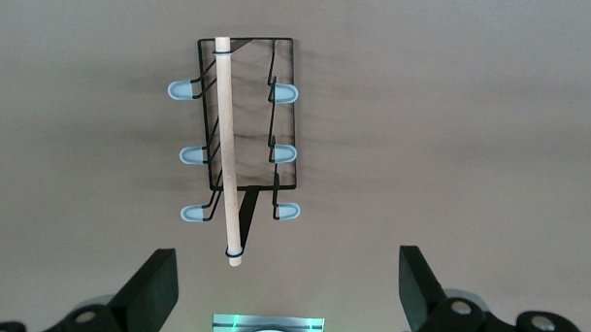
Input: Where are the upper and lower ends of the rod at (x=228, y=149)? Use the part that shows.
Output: (x=221, y=37) and (x=235, y=265)
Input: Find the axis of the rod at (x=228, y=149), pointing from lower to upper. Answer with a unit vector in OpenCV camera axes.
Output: (-0.02, -0.93, -0.37)
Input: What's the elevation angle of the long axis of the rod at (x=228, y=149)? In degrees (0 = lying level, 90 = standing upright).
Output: 2°
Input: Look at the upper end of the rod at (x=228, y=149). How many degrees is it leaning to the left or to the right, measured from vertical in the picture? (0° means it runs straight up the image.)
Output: 4° left
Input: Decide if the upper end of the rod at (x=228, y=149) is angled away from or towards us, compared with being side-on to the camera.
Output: towards
